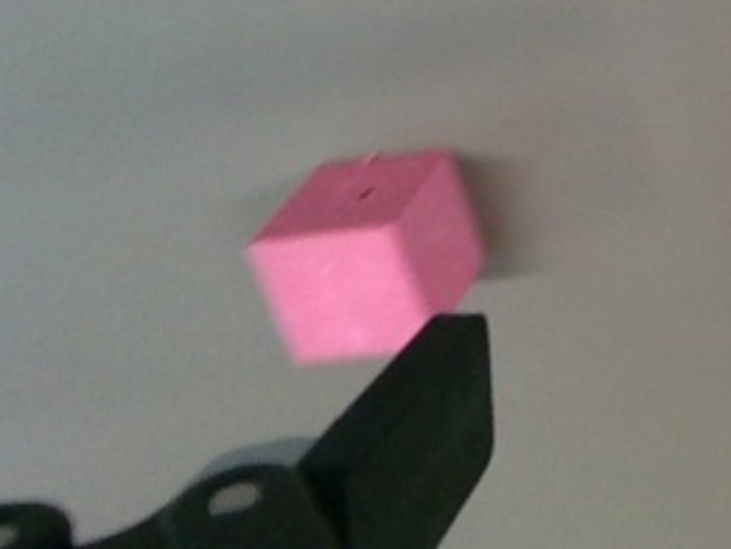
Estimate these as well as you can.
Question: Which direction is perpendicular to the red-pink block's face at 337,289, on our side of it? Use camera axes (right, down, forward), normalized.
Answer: x=-0.39, y=0.57, z=-0.72

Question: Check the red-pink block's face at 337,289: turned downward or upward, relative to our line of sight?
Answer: downward

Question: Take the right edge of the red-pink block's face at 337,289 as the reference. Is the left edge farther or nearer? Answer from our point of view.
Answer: farther

